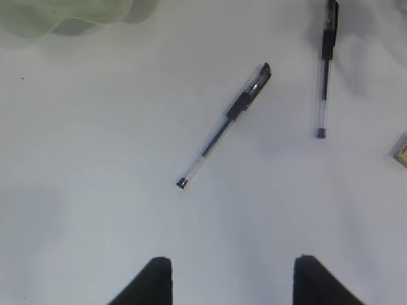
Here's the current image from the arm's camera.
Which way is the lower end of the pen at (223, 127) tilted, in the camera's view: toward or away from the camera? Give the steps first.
Ends: lower (179, 187); upper (270, 65)
Axis, upper to lower (right, down, forward): [-0.60, 0.79, -0.15]
Result: toward
